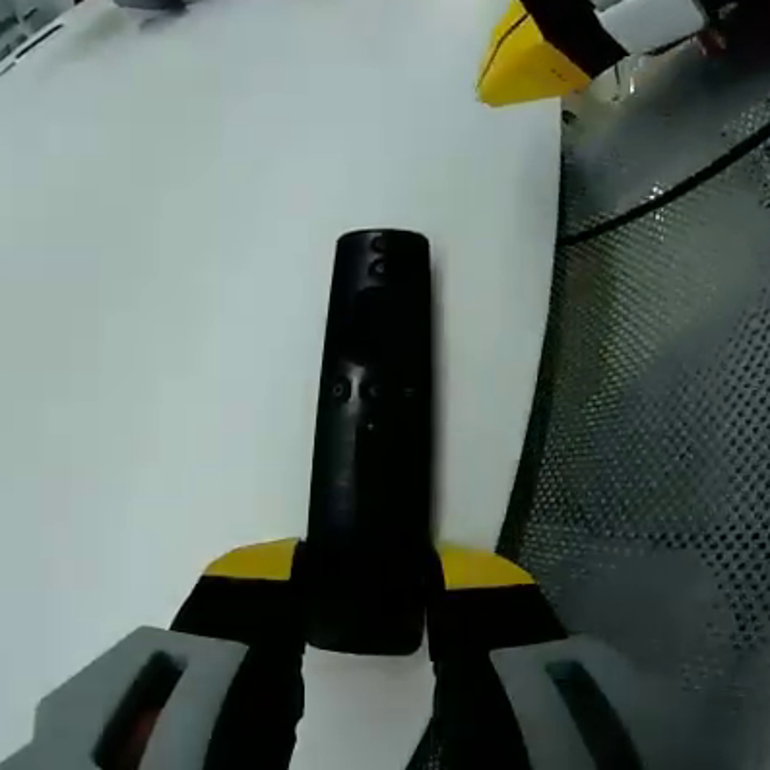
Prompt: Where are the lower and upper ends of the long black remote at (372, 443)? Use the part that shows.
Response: (364, 653) and (380, 230)

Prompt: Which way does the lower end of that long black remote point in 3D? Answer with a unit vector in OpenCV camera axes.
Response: (-0.03, 0.96, -0.26)

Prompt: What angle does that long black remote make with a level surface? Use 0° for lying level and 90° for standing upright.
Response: 3 degrees

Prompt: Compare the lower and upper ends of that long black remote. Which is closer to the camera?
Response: lower

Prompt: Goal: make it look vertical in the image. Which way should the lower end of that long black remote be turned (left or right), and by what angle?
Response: turn it right by 2 degrees

